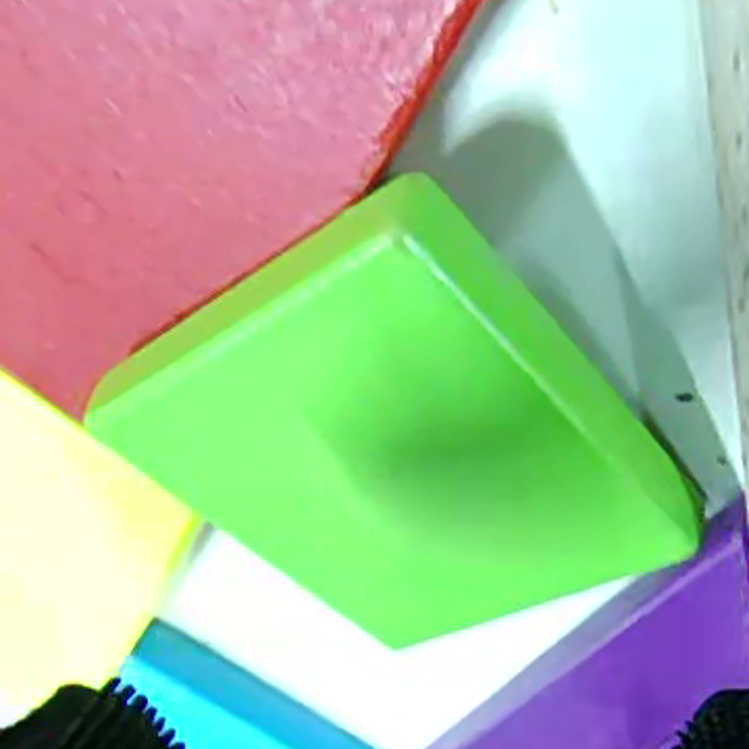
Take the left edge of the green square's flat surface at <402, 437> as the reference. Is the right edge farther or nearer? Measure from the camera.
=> Nearer.
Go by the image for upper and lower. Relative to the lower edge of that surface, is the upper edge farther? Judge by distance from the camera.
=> No.
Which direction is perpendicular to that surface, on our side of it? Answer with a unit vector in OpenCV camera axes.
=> x=-0.34, y=0.63, z=-0.70
